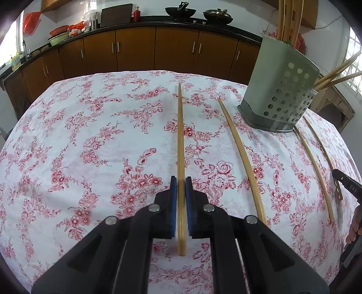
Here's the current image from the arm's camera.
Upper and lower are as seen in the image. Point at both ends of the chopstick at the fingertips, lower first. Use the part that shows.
(182, 256) and (179, 83)
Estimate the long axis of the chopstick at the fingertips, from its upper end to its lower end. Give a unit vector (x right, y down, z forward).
(0.01, 0.76, -0.65)
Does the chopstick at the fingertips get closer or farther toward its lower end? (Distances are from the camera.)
closer
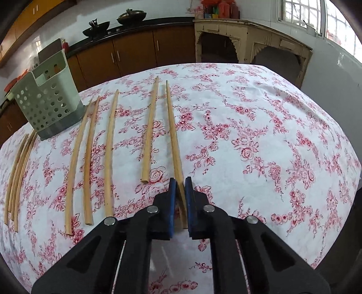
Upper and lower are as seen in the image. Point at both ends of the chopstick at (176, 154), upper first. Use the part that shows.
(166, 80) and (186, 228)
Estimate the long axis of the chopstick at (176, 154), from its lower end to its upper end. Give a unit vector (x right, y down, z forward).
(-0.13, -0.75, 0.64)
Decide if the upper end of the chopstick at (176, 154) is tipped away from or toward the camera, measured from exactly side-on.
away from the camera
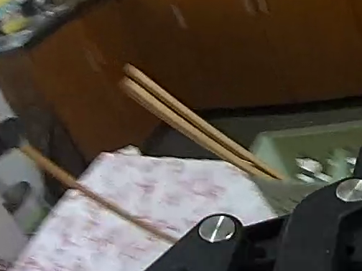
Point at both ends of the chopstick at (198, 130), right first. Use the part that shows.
(281, 180) and (120, 73)
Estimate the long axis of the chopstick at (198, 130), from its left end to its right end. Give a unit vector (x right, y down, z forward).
(0.82, 0.50, 0.30)
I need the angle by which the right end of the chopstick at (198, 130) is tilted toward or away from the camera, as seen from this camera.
away from the camera by 20°
